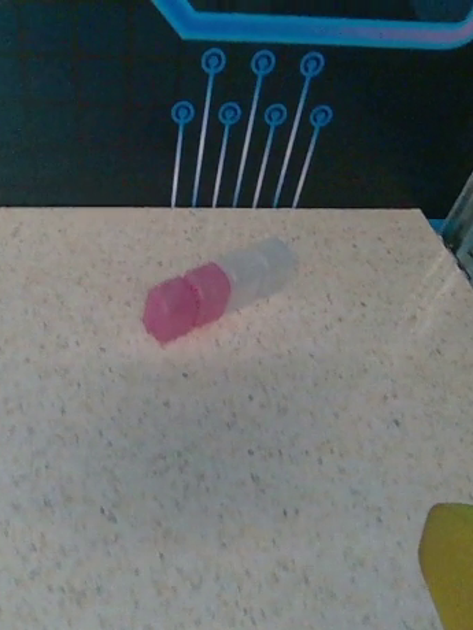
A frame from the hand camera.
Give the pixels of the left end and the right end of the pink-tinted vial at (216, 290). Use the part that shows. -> (143, 323) and (291, 255)
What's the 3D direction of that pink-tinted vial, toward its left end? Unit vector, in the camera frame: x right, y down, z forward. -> [-0.76, 0.37, -0.53]
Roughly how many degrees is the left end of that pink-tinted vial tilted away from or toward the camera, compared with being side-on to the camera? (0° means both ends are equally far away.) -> 32 deg toward
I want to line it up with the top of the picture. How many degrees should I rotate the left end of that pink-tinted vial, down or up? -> turn it 24 deg up
